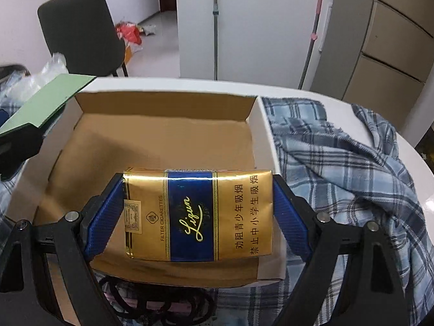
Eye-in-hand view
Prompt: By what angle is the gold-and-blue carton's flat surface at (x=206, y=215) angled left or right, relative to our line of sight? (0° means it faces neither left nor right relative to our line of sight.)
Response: Right by 1 degree

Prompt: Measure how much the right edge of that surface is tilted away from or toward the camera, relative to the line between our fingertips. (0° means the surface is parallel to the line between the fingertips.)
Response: Toward the camera by 3 degrees

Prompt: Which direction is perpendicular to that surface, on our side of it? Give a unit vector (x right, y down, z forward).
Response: (0.06, -0.07, -1.00)

